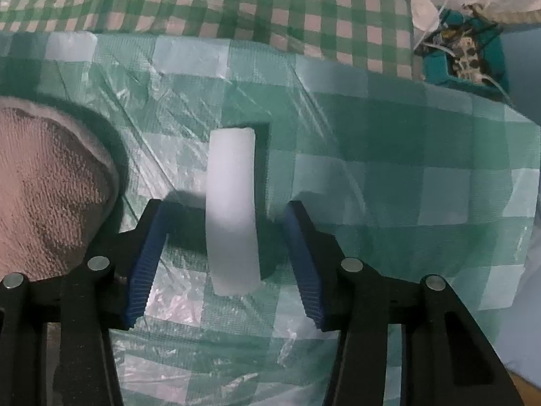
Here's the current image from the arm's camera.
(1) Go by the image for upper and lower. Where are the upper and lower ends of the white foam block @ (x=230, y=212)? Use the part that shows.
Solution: (x=227, y=128) and (x=233, y=295)
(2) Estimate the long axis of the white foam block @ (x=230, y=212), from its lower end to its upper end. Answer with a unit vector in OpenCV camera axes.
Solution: [-0.04, -0.99, -0.11]
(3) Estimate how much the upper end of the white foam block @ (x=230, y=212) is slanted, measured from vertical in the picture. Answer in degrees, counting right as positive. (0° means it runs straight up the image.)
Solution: -2
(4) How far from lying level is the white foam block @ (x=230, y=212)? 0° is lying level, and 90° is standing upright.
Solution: 0°.
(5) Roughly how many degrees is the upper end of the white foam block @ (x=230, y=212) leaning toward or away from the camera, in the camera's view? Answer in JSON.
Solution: {"direction": "toward", "degrees": 8}
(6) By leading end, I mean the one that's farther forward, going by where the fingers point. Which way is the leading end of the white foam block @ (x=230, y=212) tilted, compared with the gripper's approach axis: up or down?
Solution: Up.
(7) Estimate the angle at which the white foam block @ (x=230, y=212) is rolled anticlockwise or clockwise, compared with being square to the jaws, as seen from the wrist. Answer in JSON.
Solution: {"direction": "anticlockwise", "degrees": 2}
